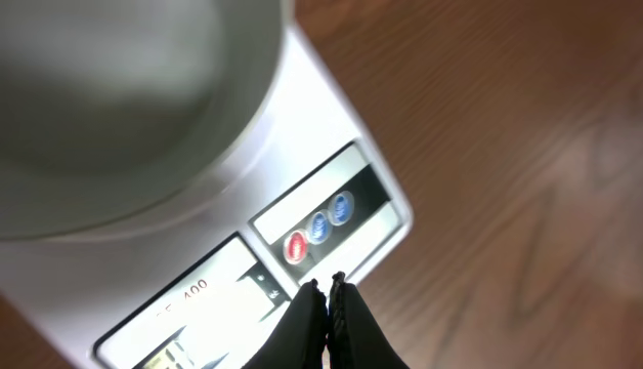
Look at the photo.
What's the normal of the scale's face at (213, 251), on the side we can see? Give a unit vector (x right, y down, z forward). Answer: [0.42, 0.01, -0.91]
